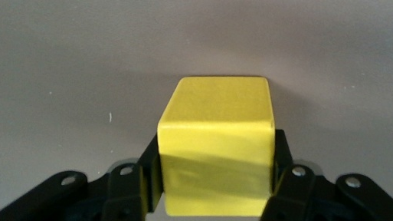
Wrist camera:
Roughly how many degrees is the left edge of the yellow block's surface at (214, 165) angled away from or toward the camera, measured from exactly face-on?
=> 7 degrees away
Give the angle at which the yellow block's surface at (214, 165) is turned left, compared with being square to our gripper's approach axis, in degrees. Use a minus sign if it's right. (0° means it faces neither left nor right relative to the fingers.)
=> 2
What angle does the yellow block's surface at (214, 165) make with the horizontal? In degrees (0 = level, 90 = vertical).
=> 4 degrees
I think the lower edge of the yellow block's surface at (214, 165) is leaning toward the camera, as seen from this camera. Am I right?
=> no
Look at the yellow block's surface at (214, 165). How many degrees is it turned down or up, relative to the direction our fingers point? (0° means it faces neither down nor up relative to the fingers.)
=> 7 degrees down
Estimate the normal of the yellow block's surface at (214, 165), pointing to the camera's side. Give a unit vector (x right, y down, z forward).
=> [-0.16, 0.45, -0.88]
